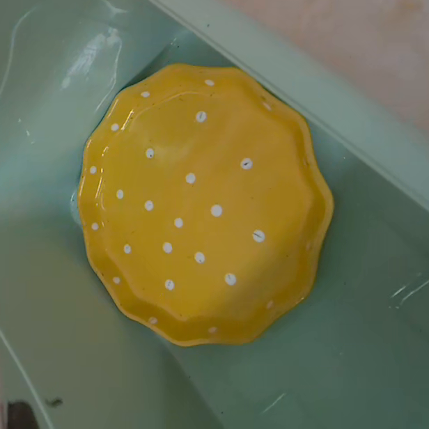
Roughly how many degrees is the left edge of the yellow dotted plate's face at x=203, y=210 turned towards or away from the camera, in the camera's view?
Away from the camera by 28 deg.
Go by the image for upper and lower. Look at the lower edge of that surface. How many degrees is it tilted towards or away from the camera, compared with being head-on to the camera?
Away from the camera by 3 deg.
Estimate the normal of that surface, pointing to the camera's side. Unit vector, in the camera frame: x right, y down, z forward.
x=-0.46, y=0.05, z=-0.89
